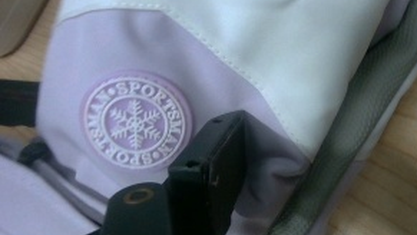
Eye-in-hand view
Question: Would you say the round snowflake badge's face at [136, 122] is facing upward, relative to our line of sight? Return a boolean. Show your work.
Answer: Normal (right, down, forward): x=-0.29, y=0.20, z=-0.94
Result: False

